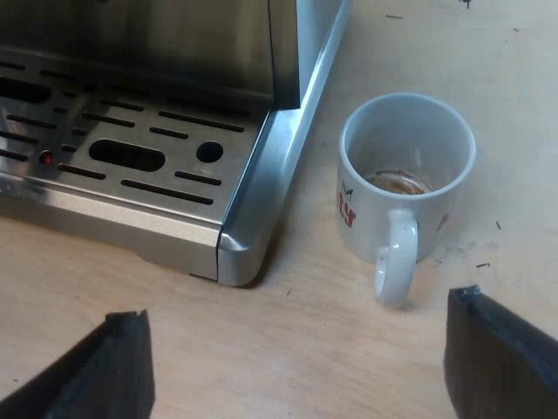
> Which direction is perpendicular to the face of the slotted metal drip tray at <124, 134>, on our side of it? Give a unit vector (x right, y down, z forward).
x=-0.06, y=-0.51, z=-0.86
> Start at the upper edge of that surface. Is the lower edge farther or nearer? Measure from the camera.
Nearer
